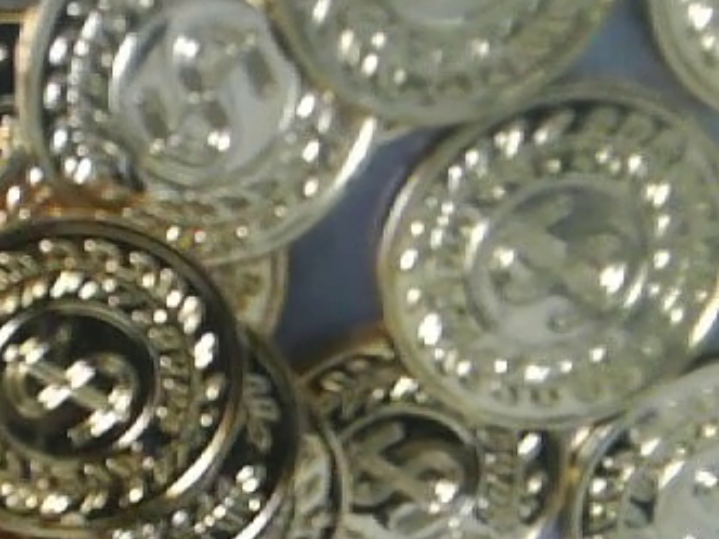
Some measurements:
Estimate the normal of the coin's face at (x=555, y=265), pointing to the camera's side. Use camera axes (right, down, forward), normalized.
[0.22, 0.20, -0.95]
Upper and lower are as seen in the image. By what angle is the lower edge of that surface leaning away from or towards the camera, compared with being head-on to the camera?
13° away from the camera
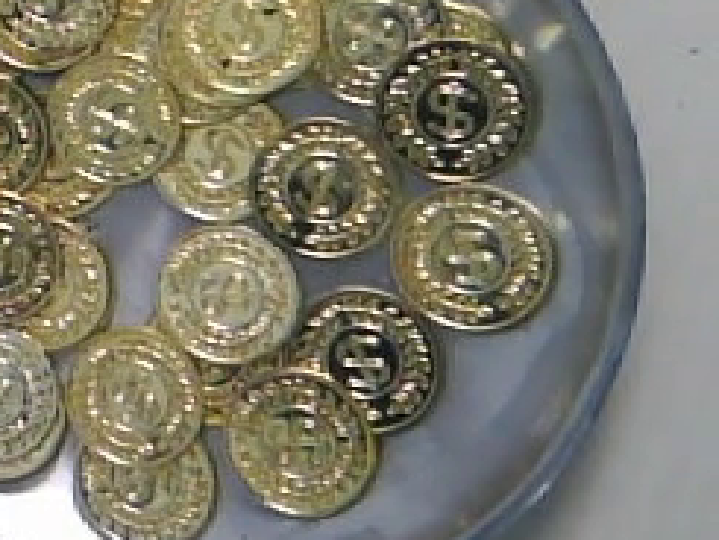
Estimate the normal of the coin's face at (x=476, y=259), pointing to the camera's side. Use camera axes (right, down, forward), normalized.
[-0.14, -0.03, -0.99]
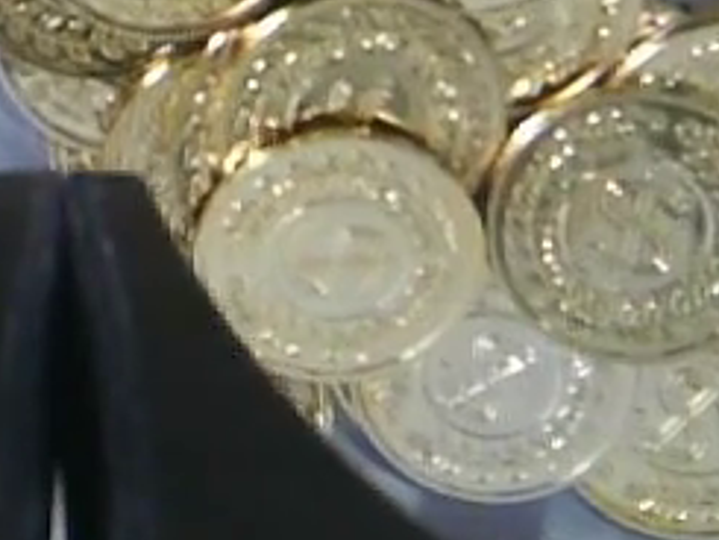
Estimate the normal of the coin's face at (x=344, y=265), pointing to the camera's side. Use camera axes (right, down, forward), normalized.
[0.12, 0.46, -0.88]
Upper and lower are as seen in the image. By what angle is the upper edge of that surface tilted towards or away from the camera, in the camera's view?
28° towards the camera
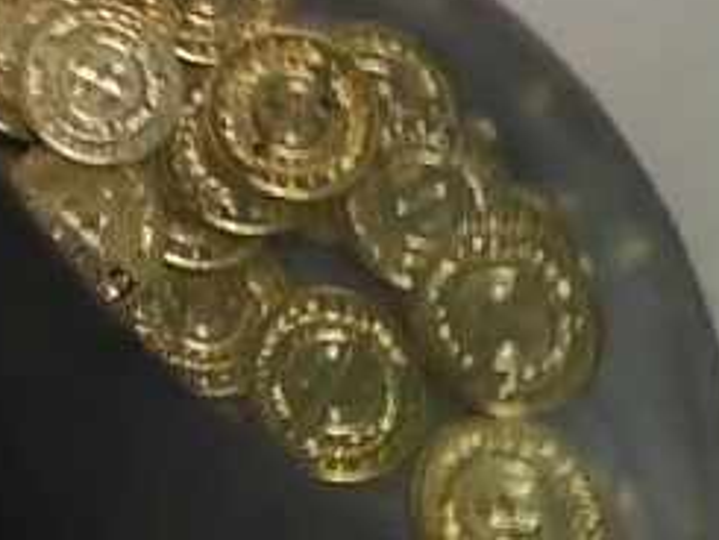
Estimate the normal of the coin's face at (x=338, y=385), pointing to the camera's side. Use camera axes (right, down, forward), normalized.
[0.22, -0.13, -0.97]
